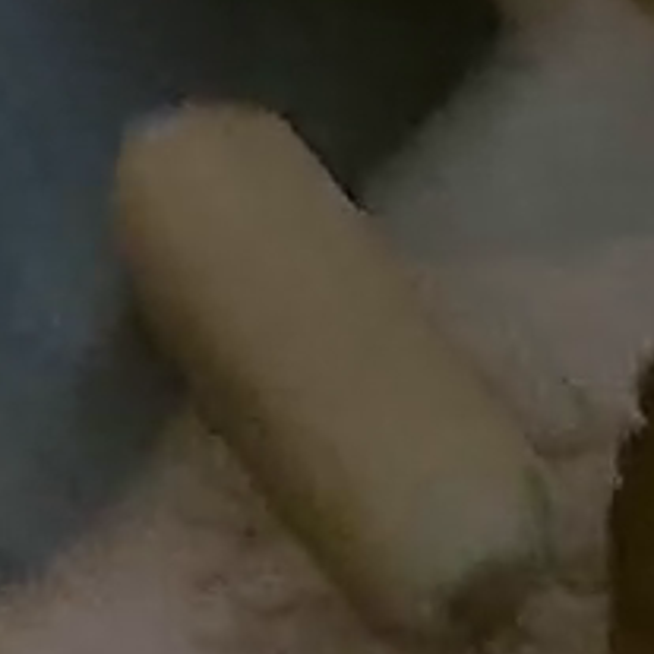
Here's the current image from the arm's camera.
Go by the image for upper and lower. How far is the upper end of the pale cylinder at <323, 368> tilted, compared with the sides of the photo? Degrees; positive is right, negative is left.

-33

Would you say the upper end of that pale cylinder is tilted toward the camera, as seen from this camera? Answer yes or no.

No.

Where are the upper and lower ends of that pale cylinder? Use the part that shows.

<159, 116> and <491, 618>

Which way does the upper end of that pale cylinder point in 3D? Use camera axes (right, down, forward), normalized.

[-0.51, -0.77, 0.39]

